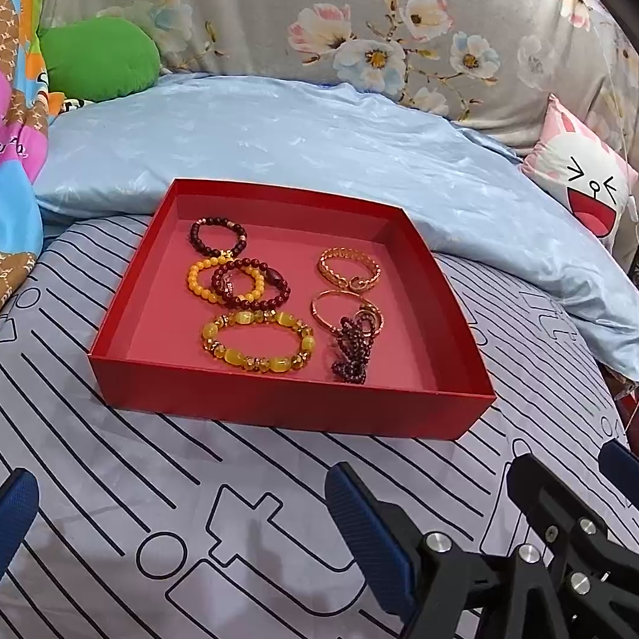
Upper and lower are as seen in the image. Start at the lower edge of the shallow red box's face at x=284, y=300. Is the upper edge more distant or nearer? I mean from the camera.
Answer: More distant
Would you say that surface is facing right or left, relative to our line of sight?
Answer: Right
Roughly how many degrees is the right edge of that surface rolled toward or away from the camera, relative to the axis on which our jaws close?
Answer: Toward the camera by 3°
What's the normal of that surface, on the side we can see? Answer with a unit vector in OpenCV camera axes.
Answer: [0.23, -0.71, -0.66]
